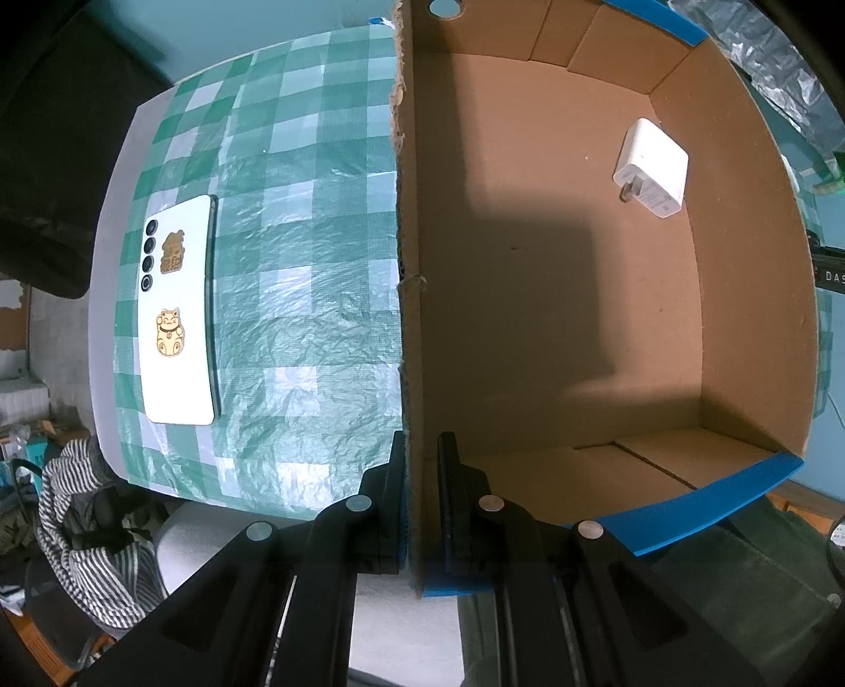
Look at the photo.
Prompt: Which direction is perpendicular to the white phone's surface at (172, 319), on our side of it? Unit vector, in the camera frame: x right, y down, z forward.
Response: x=0.03, y=0.01, z=-1.00

